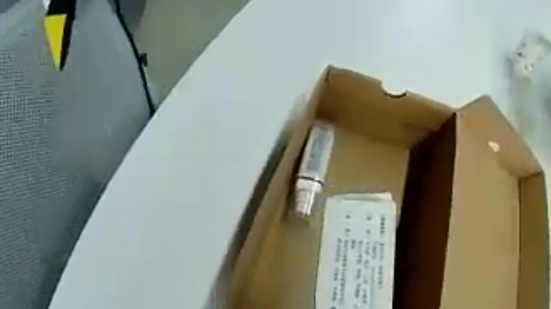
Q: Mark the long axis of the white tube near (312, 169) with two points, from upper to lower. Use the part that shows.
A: (326, 122) and (299, 216)
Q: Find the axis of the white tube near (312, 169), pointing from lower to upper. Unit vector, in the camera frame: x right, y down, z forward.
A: x=0.29, y=-0.80, z=0.53
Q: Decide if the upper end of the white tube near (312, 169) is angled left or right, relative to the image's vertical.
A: right
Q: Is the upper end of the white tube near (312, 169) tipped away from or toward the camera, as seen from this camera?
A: away from the camera
